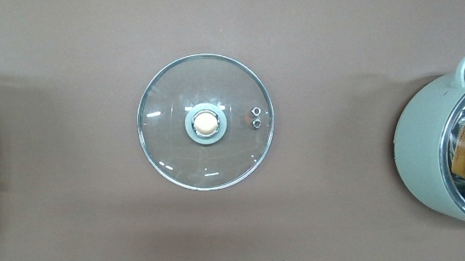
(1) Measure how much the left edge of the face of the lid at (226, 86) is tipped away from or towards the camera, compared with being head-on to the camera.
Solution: 3° towards
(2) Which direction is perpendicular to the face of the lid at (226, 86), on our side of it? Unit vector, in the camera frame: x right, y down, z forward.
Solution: (0.08, 0.03, -1.00)
